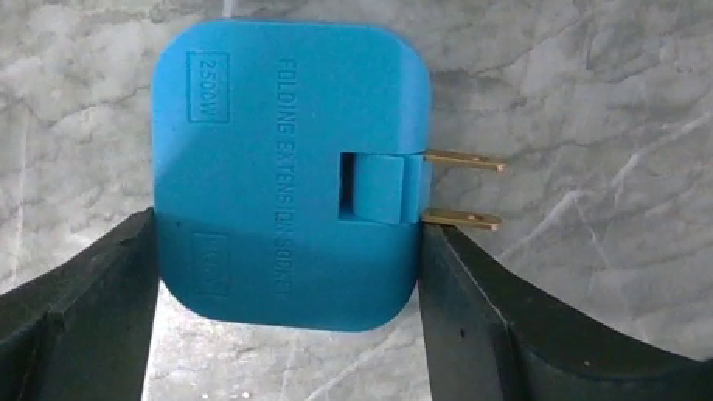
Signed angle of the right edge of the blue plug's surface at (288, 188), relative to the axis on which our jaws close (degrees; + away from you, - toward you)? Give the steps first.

Normal (right, down, forward): (-0.05, 0.24, -0.97)
Line between the fingertips: (1.00, 0.00, 0.05)
Result: -6

